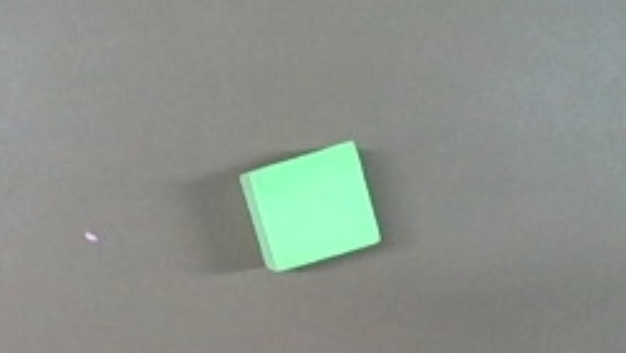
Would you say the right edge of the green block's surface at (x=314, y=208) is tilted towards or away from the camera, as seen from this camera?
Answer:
Away.
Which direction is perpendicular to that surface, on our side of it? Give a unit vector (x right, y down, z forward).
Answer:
[0.16, 0.00, -0.99]
